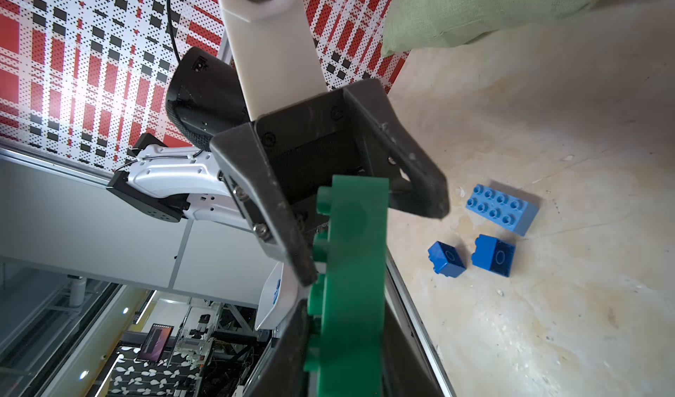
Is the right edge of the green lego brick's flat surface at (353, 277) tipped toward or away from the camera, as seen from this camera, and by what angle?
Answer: away from the camera by 6 deg
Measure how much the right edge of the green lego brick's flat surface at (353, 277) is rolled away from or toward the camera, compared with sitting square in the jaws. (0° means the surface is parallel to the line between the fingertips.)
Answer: away from the camera by 3 deg
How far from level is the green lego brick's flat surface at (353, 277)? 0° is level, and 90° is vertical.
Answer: 69 deg
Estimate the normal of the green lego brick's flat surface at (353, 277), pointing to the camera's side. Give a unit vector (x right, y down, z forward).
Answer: x=0.03, y=-0.09, z=-1.00
